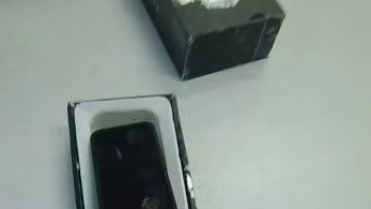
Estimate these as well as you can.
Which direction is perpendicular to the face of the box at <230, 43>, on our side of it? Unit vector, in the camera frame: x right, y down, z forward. (0.39, 0.69, -0.61)
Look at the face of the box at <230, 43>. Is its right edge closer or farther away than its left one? farther away
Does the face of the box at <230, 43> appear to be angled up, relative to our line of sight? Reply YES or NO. NO
